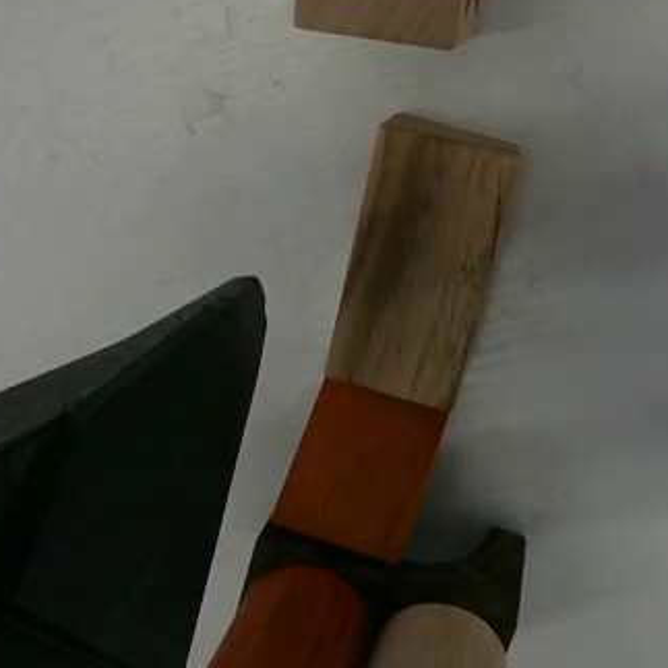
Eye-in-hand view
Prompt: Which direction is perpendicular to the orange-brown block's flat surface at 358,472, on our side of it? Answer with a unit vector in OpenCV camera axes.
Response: x=-0.10, y=-0.05, z=-0.99

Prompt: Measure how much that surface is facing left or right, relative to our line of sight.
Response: Left by 4 degrees.

